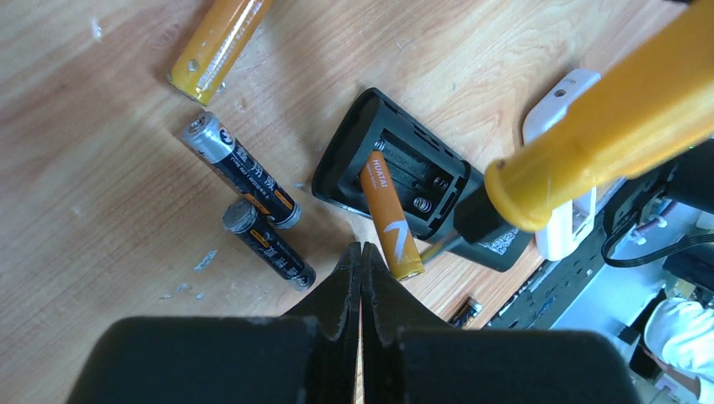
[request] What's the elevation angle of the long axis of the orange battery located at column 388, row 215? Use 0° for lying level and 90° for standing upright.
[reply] 47°
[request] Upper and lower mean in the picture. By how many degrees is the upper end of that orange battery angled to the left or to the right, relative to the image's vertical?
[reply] 19° left
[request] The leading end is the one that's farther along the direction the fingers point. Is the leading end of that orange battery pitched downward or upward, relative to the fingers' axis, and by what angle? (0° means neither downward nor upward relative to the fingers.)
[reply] 23° up
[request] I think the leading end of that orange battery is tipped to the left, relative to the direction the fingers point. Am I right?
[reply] Yep
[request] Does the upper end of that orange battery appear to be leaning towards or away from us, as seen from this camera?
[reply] Away
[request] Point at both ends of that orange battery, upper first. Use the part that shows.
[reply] column 367, row 153 and column 409, row 277
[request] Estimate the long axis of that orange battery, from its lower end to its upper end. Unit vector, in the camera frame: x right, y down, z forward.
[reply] (-0.29, -0.92, 0.26)
